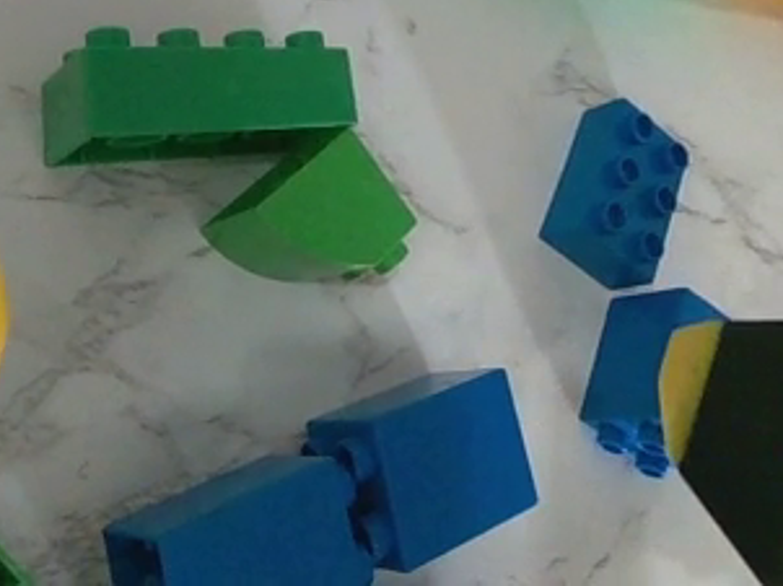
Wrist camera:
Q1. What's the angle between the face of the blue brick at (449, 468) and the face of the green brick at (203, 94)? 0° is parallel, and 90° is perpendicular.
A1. 1°

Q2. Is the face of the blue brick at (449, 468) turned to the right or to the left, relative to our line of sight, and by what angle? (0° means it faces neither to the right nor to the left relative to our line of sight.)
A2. right by 35°

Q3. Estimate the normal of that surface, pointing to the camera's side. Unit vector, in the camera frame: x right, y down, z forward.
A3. [0.53, -0.09, -0.85]

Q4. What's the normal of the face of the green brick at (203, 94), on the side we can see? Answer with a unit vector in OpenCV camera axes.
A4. [0.52, -0.11, -0.85]

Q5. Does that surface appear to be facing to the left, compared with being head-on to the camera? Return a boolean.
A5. false

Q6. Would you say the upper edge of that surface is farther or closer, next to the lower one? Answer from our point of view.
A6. farther

